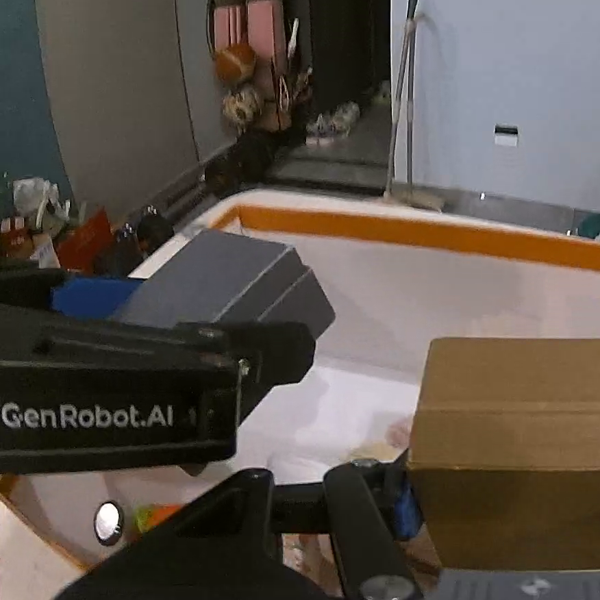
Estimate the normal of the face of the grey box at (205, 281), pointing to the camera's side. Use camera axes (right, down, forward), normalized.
[-0.45, -0.72, -0.52]

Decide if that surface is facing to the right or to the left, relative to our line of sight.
left

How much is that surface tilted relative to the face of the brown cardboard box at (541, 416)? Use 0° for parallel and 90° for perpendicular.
10°

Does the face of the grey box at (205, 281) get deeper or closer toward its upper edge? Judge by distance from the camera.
deeper

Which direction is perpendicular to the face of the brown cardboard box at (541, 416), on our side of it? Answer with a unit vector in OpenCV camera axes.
[-0.29, -0.75, -0.59]

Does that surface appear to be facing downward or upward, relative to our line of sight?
up

